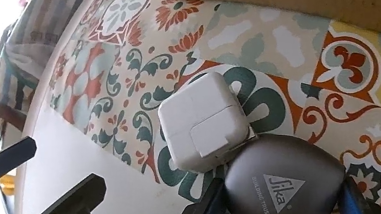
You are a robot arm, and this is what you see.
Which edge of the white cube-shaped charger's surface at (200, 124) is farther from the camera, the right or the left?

Left

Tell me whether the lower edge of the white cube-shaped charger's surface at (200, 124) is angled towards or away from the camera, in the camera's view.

Towards

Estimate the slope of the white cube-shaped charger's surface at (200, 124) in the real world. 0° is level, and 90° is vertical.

1 deg

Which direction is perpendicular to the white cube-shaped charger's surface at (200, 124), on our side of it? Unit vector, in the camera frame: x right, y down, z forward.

(-0.48, -0.33, -0.82)

